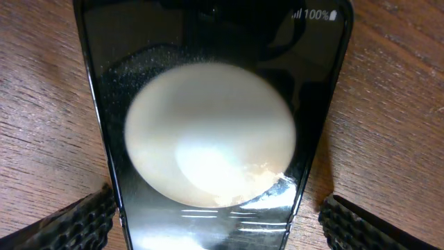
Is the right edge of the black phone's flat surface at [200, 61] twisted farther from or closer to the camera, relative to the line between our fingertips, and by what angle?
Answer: 0 degrees
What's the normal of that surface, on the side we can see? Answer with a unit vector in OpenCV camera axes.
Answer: x=0.00, y=0.40, z=-0.92
